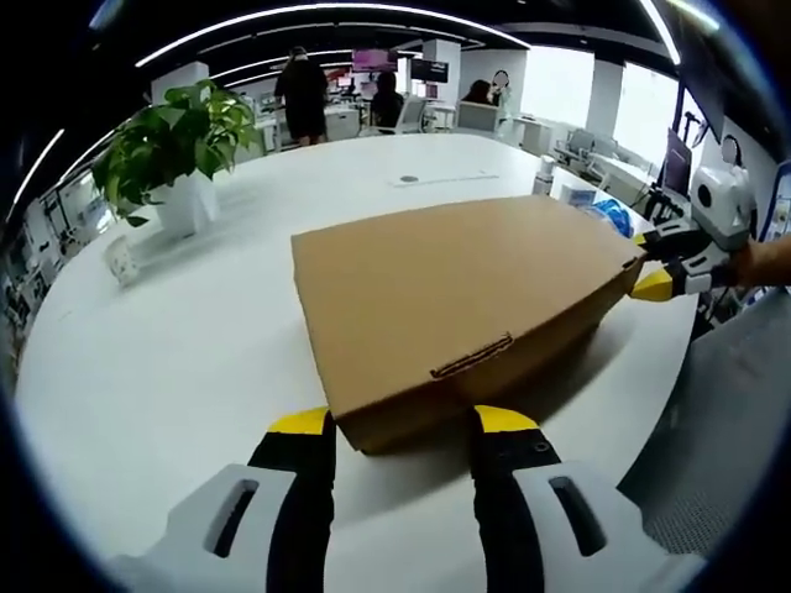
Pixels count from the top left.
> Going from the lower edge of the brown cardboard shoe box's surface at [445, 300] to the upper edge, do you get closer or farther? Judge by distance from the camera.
Farther
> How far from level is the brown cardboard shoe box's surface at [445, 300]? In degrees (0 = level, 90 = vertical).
3°
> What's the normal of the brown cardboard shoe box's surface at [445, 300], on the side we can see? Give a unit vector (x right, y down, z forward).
(-0.03, -0.74, -0.67)
